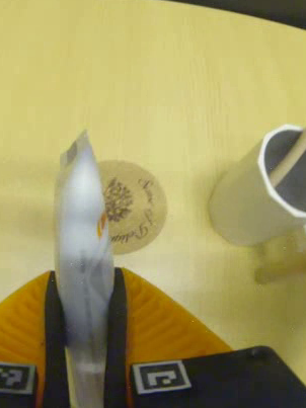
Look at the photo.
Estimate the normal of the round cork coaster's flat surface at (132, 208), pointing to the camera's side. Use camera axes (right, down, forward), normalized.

x=0.23, y=-0.27, z=-0.94

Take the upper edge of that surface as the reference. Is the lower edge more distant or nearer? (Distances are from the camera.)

nearer

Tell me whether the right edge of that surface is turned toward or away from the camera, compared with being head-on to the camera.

away

